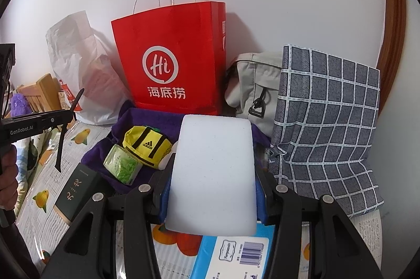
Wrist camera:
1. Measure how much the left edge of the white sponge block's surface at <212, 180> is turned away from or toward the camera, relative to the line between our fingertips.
toward the camera by 2°
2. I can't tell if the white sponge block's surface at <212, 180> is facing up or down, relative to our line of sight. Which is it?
up
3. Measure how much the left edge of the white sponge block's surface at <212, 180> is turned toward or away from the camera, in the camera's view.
toward the camera by 2°
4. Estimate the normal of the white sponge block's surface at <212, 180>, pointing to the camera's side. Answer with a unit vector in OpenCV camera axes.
[0.03, -0.50, -0.87]
